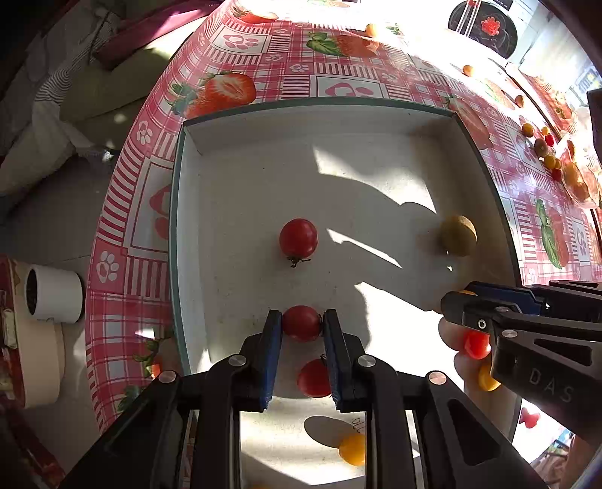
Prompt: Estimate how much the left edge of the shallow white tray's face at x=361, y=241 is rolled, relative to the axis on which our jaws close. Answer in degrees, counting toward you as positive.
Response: 0

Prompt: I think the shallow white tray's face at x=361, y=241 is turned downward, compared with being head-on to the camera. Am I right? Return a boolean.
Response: False

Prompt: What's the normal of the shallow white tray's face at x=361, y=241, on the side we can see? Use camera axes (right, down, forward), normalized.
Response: [0.01, -0.25, -0.97]

